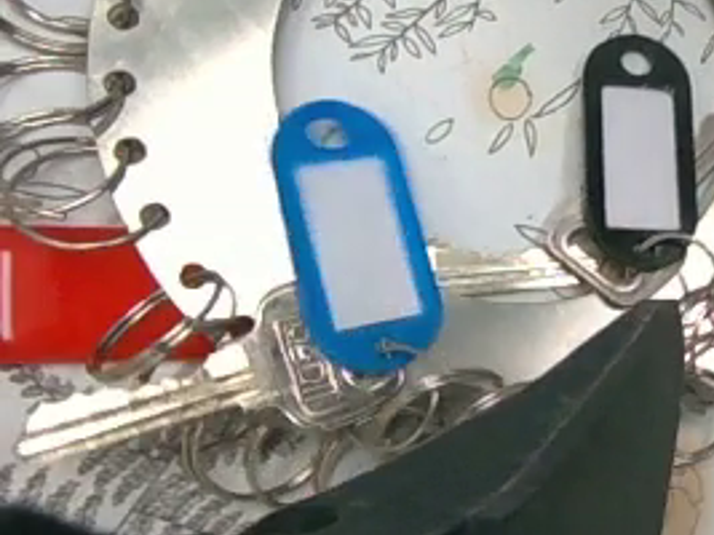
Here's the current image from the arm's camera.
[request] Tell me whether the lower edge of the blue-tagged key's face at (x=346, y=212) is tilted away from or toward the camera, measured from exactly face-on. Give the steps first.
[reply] Normal (right, down, forward): [0.11, -0.29, -0.95]
Result: toward
